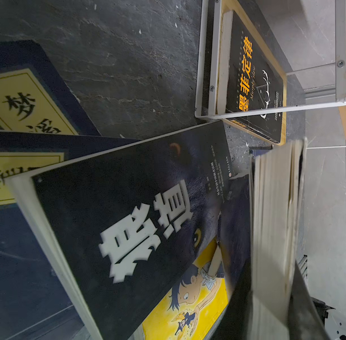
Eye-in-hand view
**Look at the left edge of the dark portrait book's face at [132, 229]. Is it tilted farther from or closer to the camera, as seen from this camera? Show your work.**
Normal (right, down, forward): [0.73, 0.01, -0.68]
Result: Closer to the camera.

